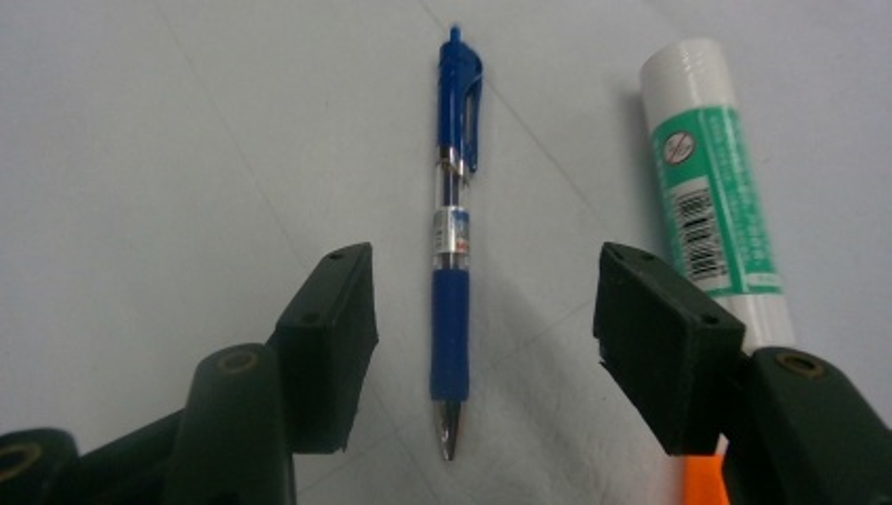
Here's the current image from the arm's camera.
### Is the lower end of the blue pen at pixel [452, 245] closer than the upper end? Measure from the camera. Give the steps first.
Ends: lower [444, 459]; upper [460, 28]
Axis, upper to lower (right, down, forward): x=-0.04, y=0.96, z=-0.29
Result: Yes

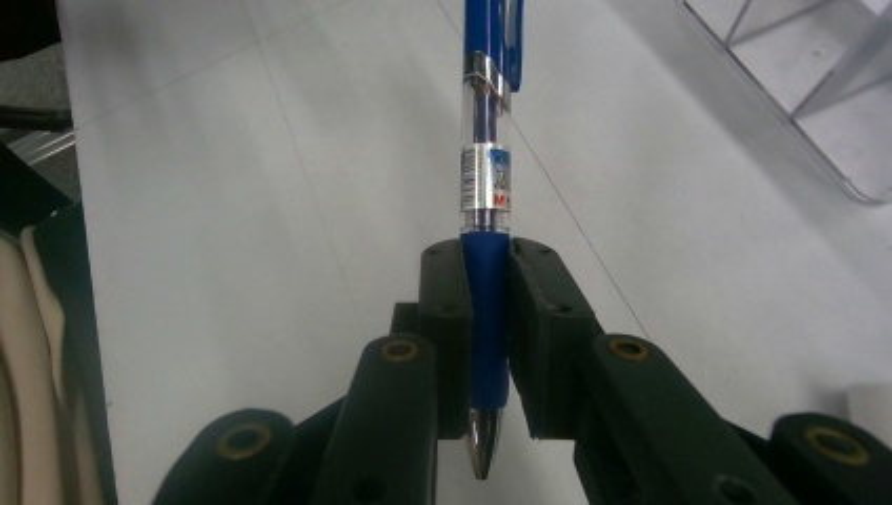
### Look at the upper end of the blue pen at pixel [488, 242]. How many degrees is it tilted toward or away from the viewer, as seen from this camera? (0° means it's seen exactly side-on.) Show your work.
Ends: upper [487, 0]; lower [488, 479]
Axis, lower to upper (right, down, forward): x=0.00, y=-1.00, z=0.00
Result: 1° away

